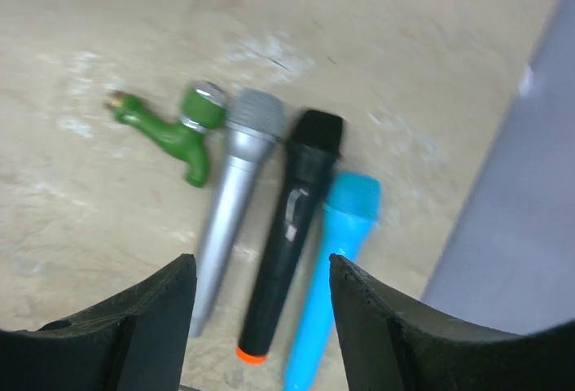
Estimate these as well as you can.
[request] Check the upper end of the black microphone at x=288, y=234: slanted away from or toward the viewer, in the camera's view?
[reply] Toward
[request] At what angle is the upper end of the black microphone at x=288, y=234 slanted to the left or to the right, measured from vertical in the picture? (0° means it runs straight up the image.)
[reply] Right by 17 deg
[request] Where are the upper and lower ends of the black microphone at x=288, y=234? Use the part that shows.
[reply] x=326, y=112 and x=248, y=362
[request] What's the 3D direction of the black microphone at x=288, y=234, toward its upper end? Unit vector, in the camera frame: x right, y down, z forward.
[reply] x=0.28, y=-0.93, z=-0.24
